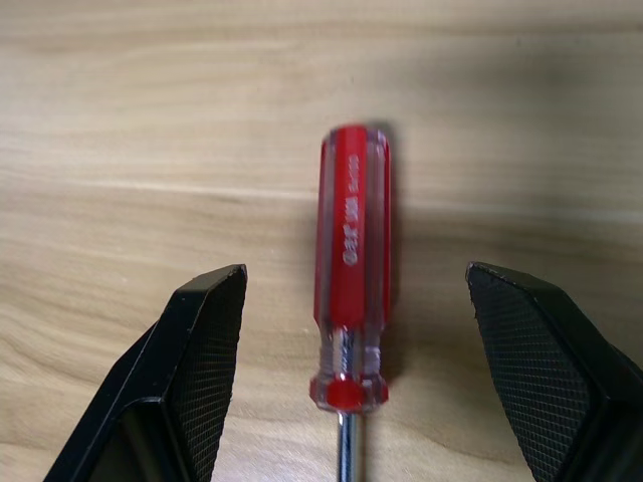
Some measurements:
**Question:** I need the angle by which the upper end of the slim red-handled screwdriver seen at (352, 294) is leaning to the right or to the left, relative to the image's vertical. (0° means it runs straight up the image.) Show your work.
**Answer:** Ends: upper (356, 125); lower (346, 481)
Result: 2 degrees right

